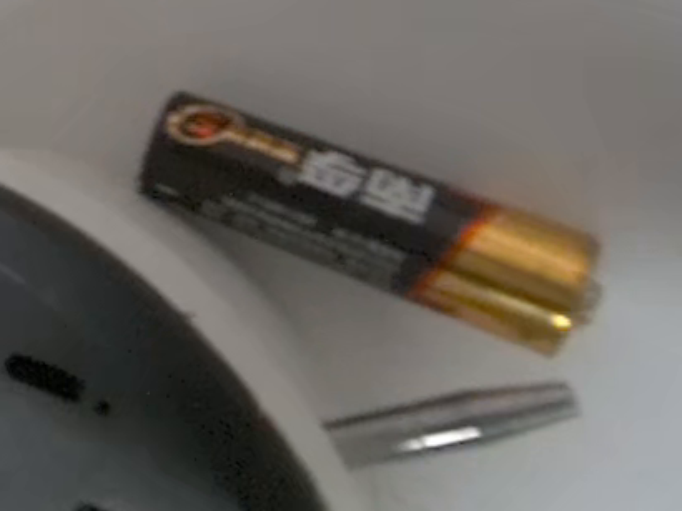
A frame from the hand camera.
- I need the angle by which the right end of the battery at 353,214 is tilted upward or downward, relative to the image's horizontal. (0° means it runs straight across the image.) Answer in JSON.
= {"direction": "down", "degrees": 21}
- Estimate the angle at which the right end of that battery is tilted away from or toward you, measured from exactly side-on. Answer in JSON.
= {"direction": "toward", "degrees": 5}
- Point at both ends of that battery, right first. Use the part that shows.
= 595,308 and 151,136
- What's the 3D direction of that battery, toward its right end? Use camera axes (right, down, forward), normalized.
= x=0.92, y=0.37, z=-0.08
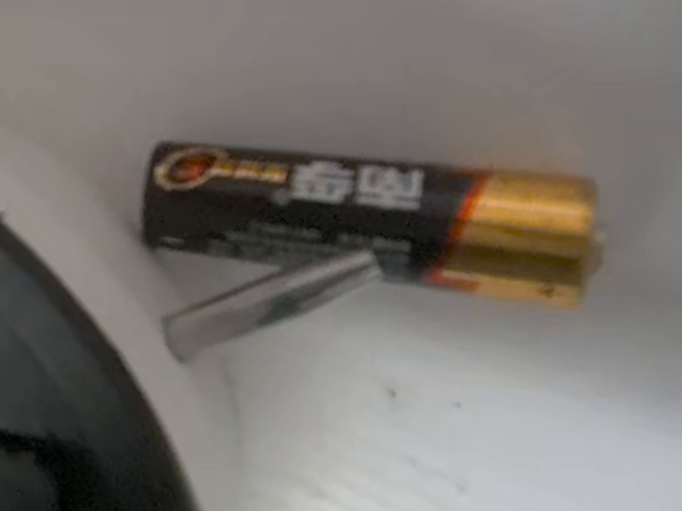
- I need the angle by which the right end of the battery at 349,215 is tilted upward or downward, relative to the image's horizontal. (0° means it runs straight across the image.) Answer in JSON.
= {"direction": "down", "degrees": 8}
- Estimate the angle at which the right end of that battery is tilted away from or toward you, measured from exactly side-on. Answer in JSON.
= {"direction": "toward", "degrees": 5}
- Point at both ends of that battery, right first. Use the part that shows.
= 600,248 and 143,187
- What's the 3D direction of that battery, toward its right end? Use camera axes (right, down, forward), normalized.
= x=0.99, y=0.15, z=-0.08
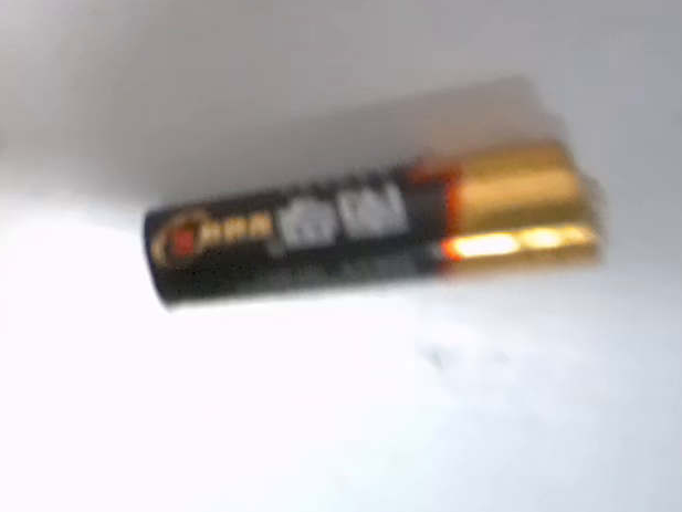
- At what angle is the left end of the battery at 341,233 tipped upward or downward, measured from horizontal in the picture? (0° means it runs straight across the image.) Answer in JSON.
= {"direction": "down", "degrees": 9}
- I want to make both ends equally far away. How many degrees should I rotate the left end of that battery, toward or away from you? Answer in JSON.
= {"turn": "away", "degrees": 1}
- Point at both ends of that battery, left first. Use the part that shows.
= 145,263 and 595,195
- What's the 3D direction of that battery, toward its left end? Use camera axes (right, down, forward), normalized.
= x=-0.98, y=0.20, z=-0.01
